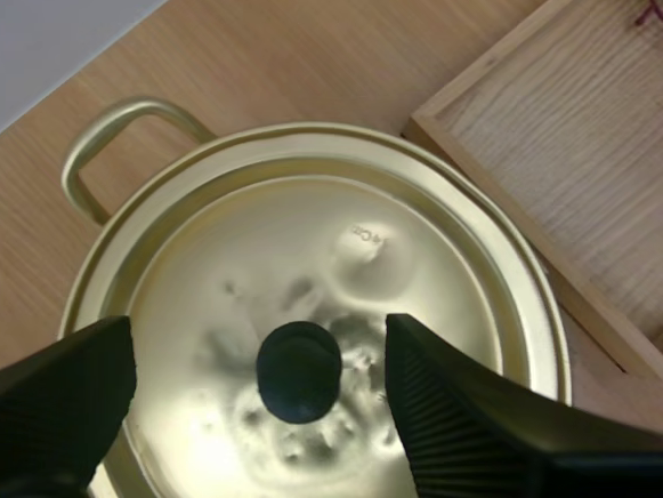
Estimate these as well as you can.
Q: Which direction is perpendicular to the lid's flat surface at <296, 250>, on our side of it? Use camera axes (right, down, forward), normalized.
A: x=-0.01, y=-0.15, z=-0.99
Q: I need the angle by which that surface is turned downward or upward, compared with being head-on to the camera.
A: 9° upward.
